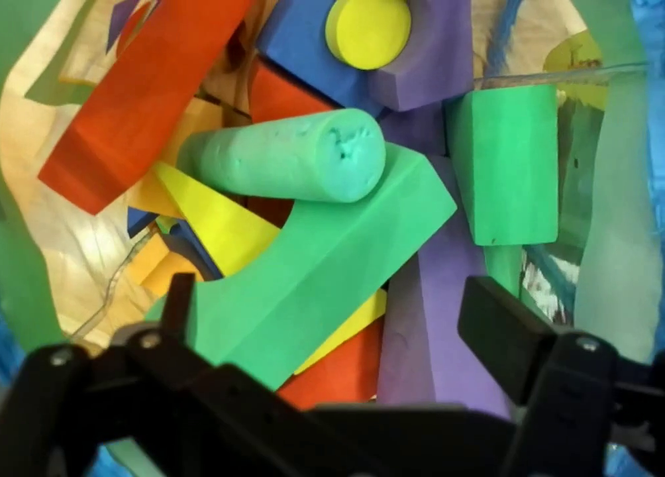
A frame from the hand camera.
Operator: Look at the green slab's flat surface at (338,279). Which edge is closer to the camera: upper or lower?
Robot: upper
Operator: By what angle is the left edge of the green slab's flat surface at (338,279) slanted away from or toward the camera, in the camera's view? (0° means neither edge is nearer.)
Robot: toward by 31°
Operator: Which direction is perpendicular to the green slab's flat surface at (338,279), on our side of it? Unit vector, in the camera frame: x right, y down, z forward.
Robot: (0.47, 0.34, -0.82)
